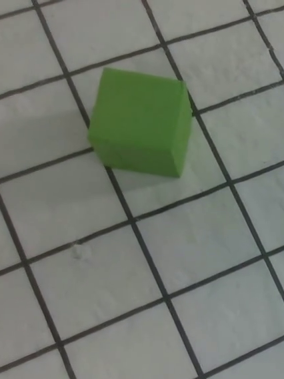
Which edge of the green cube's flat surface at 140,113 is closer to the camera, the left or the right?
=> right
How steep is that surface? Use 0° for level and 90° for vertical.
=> 0°
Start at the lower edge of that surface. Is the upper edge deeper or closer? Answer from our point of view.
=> deeper
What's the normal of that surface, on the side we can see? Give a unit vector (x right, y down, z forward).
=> (-0.15, -0.31, -0.94)
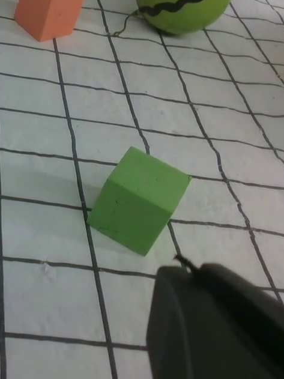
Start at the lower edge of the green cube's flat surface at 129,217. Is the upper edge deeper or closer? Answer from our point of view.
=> closer
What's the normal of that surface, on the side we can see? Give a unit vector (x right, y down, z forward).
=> (-0.30, 0.52, -0.80)
